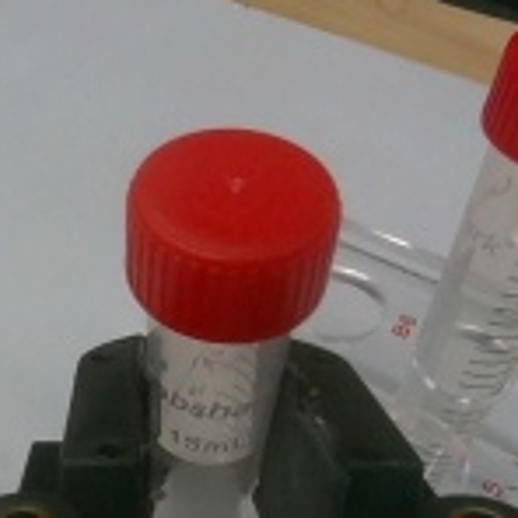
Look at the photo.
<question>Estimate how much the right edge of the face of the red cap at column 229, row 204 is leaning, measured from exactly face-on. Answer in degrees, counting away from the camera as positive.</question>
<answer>5</answer>
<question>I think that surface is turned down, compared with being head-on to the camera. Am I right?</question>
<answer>No</answer>
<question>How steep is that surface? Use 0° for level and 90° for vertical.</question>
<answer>3°</answer>
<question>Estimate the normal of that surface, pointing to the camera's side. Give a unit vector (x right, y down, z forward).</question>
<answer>x=0.10, y=-0.68, z=-0.72</answer>
